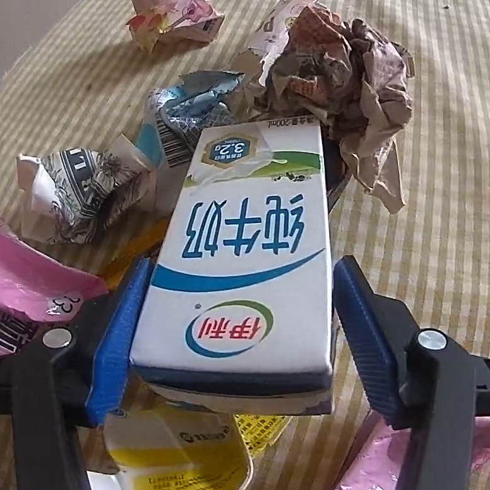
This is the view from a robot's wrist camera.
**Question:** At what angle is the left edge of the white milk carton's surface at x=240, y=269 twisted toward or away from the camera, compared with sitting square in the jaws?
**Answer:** 11 degrees away from the camera

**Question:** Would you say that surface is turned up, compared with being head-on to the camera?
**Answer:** yes

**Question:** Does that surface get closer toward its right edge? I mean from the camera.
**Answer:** yes

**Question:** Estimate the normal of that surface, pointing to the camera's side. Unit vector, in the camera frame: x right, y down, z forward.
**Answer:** (-0.18, -0.67, -0.72)

